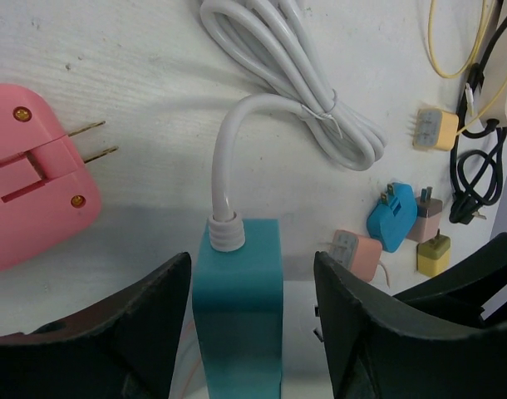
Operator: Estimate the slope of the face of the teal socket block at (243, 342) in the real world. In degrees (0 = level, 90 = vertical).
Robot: 39 deg
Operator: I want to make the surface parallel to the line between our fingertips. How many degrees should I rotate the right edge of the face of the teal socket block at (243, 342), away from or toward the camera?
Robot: Turn it toward the camera by 2 deg
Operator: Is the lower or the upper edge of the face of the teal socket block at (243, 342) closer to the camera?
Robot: Upper
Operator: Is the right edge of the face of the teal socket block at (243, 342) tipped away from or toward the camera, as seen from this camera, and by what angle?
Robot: Toward by 2 deg
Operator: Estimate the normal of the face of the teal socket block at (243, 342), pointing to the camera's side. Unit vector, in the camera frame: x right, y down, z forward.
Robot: x=-0.01, y=0.47, z=-0.88
